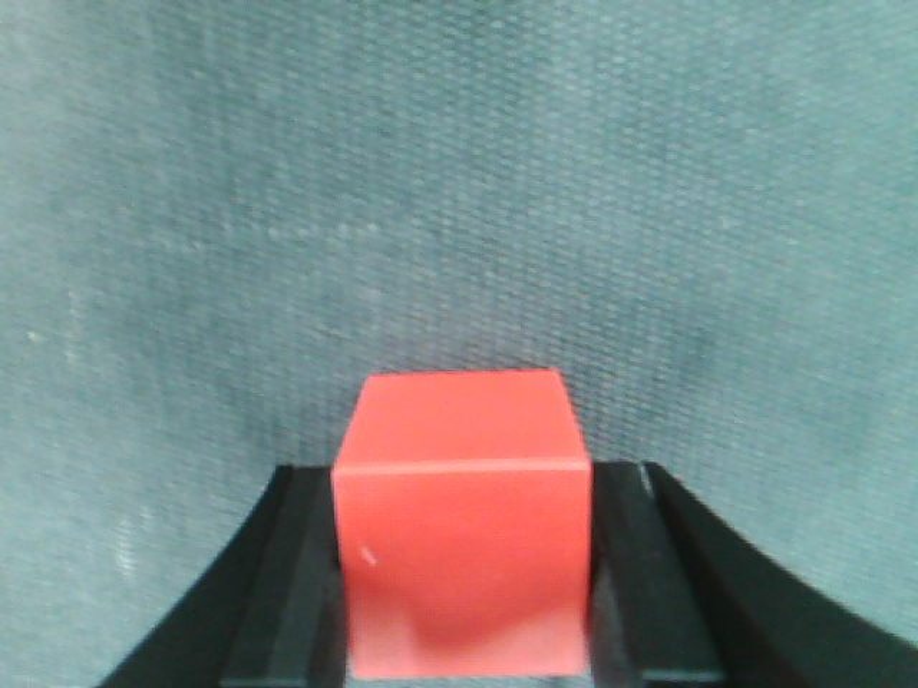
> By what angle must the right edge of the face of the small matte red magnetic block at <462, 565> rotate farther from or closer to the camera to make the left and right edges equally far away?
turn it 1 degree farther from the camera
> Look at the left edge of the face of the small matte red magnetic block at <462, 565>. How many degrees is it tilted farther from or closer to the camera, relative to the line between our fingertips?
1 degree farther from the camera
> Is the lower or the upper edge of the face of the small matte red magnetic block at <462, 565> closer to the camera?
the upper edge
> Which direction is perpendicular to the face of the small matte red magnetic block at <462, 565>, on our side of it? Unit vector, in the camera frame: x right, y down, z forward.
(-0.01, 0.32, -0.95)
